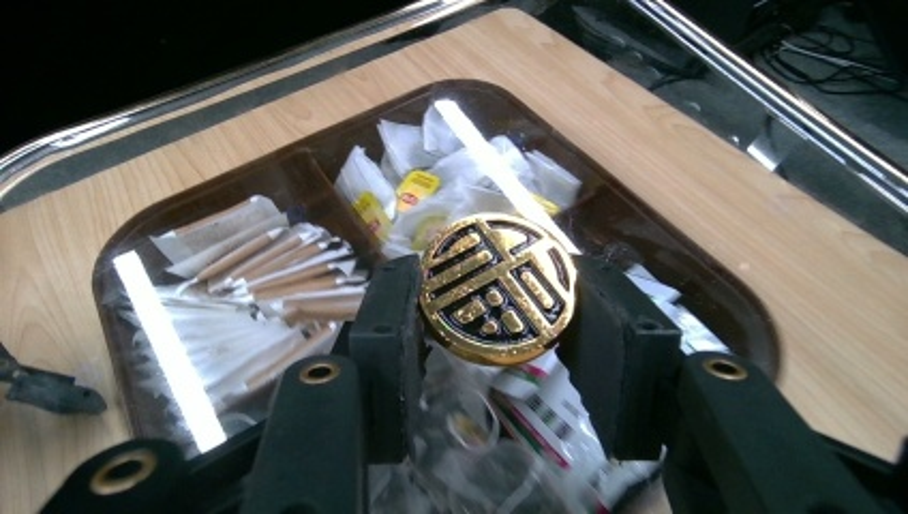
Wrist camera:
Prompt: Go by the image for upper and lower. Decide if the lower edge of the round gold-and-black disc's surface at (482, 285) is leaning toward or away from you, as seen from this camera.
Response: toward

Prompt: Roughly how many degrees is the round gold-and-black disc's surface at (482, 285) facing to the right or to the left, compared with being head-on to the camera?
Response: left by 1 degree

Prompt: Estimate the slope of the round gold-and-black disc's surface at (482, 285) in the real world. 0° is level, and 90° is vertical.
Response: 4 degrees

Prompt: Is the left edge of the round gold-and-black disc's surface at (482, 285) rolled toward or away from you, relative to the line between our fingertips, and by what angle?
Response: away by 5 degrees

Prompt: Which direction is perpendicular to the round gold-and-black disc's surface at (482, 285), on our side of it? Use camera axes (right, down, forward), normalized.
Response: x=-0.07, y=-0.53, z=-0.85

